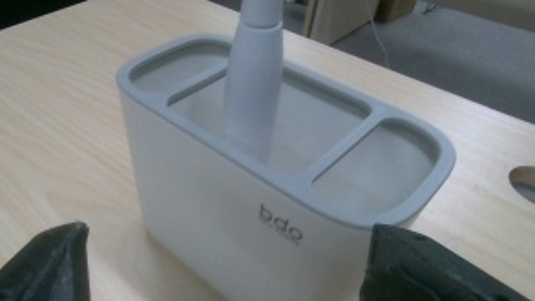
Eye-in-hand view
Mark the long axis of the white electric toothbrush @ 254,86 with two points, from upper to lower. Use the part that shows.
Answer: 261,0 and 248,162
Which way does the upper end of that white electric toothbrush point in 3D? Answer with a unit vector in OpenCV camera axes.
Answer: x=0.09, y=-0.83, z=-0.55
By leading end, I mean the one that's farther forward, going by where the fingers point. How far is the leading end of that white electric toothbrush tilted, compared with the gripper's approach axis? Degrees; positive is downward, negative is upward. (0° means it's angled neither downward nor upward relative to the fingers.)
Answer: 64
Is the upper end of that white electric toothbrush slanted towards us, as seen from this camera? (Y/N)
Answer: Y
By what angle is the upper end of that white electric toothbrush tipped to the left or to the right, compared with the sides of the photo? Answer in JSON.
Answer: {"direction": "right", "degrees": 5}
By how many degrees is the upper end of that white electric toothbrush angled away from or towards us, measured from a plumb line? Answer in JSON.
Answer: {"direction": "away", "degrees": 6}
